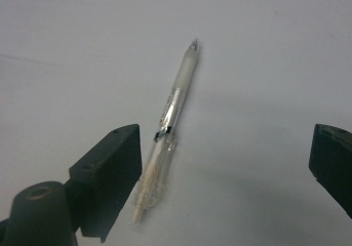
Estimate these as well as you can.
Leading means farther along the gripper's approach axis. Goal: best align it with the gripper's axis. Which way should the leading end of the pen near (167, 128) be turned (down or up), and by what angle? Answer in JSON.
{"turn": "down", "degrees": 53}
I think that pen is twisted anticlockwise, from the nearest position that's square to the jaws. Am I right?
no
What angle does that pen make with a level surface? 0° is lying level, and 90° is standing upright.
4°
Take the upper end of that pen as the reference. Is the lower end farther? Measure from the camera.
no
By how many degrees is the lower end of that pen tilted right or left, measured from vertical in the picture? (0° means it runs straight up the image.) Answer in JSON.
{"direction": "left", "degrees": 17}
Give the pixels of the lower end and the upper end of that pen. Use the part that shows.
(139, 223) and (194, 38)
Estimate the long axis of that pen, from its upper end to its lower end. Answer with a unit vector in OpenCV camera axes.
x=-0.26, y=0.92, z=-0.29
